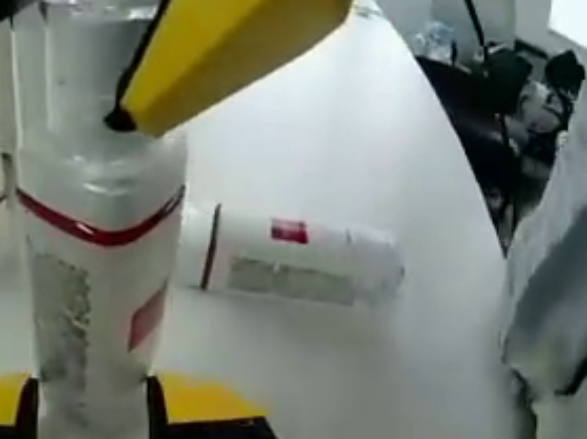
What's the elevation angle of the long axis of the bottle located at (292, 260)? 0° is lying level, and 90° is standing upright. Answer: 1 degree
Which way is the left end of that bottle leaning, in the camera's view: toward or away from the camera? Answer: Toward
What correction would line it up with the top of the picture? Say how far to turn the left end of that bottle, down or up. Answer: Turn it 8 degrees down
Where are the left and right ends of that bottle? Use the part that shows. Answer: (179, 243) and (403, 274)
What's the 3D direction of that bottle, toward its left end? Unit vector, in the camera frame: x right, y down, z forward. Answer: x=-0.97, y=-0.14, z=-0.21
